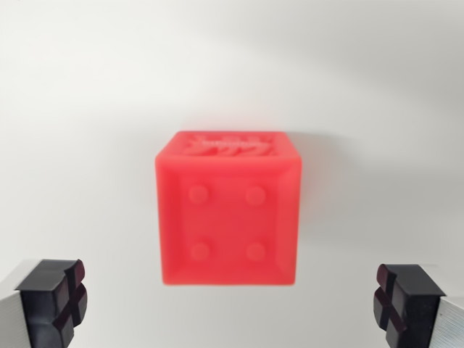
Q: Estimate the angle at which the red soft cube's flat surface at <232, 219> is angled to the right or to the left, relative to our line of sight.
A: to the right by 2°
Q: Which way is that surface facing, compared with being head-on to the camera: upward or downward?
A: downward
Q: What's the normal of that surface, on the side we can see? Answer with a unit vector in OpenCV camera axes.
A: [0.03, 0.25, -0.97]
